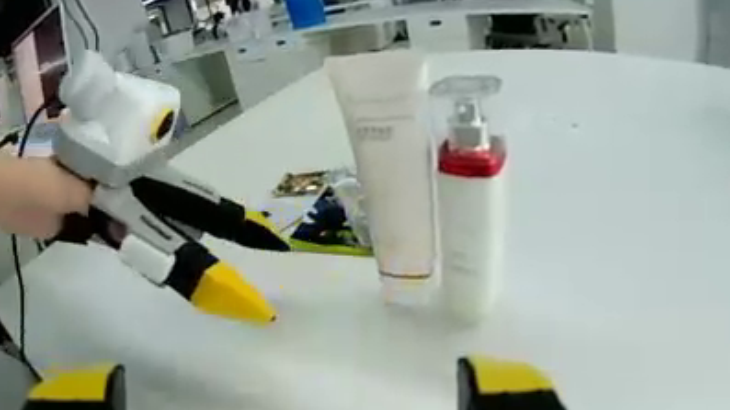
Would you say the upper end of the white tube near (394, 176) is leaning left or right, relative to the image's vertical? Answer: left
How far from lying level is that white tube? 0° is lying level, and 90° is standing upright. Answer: 85°
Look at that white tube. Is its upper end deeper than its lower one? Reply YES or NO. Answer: NO
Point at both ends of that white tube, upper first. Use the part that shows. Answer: (372, 49) and (409, 303)
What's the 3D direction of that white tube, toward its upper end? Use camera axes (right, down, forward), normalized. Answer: (-0.16, -0.88, -0.44)
